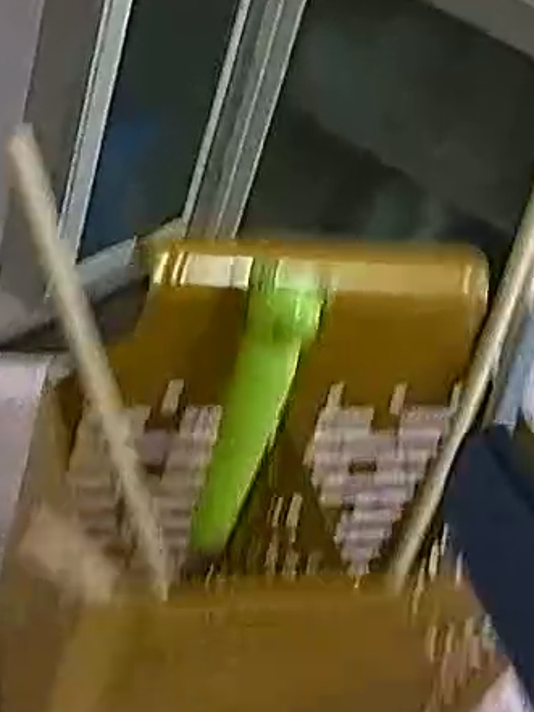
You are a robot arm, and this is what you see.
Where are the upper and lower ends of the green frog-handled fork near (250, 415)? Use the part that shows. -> (297, 269) and (201, 560)
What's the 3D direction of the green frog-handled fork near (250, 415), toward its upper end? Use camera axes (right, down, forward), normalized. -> x=0.27, y=-0.87, z=-0.41
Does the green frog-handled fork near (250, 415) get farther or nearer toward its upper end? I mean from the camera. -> nearer
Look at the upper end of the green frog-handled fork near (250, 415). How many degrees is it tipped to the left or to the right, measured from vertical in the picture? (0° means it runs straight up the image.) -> 18 degrees to the right
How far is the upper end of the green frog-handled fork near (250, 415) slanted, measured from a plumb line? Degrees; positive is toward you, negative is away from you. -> -14
